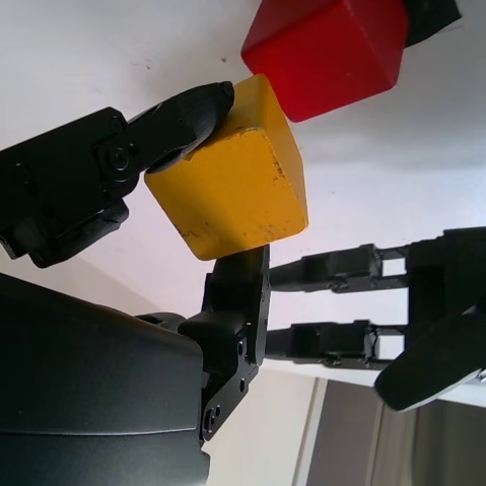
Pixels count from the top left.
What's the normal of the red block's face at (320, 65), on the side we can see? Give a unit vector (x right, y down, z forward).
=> (-0.31, 0.85, -0.43)
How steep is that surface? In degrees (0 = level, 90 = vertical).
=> 3 degrees
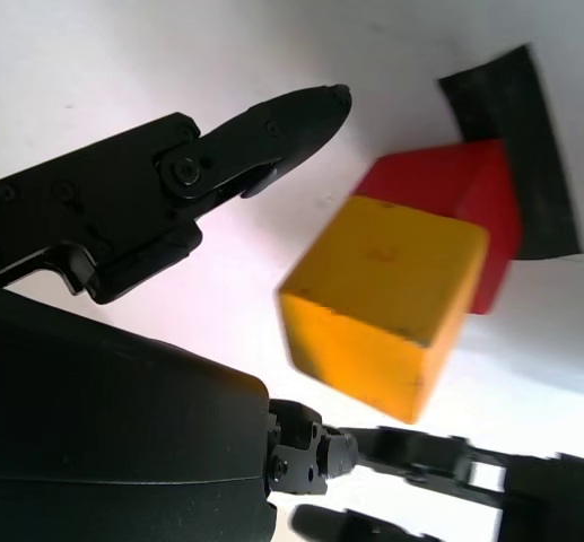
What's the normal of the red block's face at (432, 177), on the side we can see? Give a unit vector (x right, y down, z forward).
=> (-0.44, -0.75, -0.50)
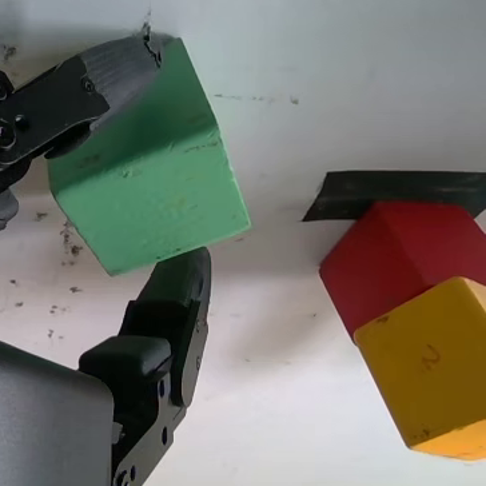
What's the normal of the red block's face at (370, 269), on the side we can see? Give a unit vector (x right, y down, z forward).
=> (-0.88, -0.08, -0.46)
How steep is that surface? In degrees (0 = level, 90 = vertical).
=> 89 degrees
